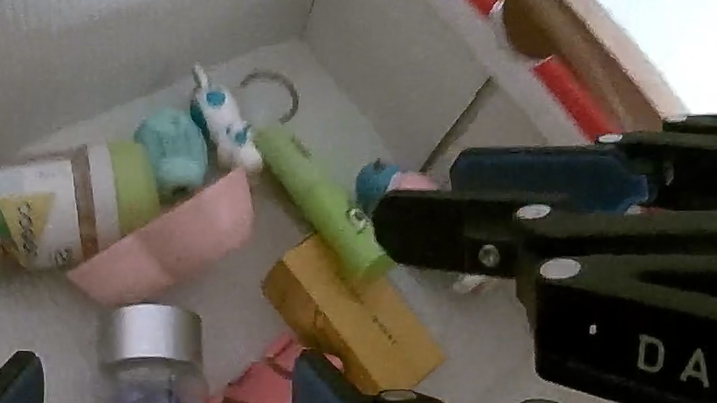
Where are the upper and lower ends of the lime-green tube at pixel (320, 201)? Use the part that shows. (263, 124) and (375, 280)
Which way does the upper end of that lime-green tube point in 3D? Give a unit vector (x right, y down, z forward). (-0.53, -0.70, 0.48)
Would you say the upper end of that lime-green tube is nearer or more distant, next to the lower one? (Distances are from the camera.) More distant
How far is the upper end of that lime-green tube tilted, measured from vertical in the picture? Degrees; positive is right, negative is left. -36
